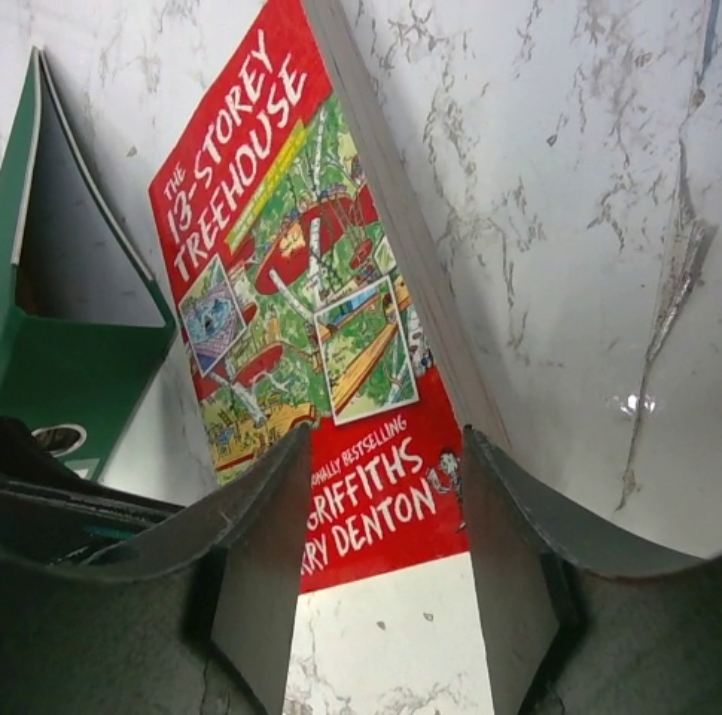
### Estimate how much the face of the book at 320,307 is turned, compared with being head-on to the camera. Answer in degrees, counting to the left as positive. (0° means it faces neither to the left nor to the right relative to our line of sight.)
51

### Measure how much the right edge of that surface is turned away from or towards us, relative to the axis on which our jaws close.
44° towards

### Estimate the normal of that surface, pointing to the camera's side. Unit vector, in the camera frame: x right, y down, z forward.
[-0.73, 0.04, -0.68]

